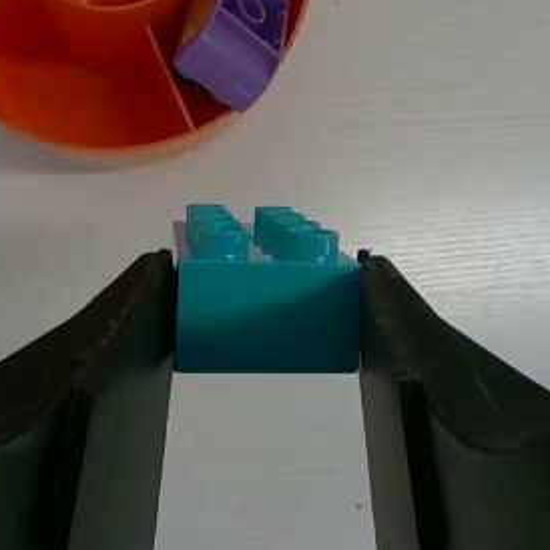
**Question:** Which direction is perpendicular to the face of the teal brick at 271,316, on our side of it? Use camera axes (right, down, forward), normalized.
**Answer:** [0.09, 0.20, -0.97]

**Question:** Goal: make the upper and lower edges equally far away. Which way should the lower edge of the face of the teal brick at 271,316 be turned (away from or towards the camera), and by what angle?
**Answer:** turn it towards the camera by 15 degrees

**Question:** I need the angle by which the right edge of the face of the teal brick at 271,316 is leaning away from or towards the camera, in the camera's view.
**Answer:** away from the camera by 5 degrees

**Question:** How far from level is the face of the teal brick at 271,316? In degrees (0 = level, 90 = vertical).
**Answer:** 11 degrees

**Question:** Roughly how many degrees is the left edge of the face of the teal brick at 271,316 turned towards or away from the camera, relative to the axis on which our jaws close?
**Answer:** towards the camera by 7 degrees

